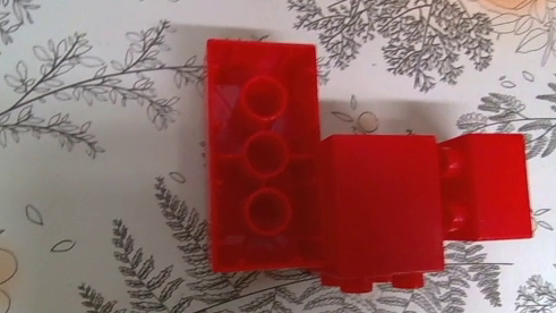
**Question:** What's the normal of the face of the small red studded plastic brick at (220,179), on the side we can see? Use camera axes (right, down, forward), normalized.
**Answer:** x=0.23, y=-0.18, z=-0.96

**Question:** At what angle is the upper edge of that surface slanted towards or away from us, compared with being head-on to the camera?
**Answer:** away by 7°

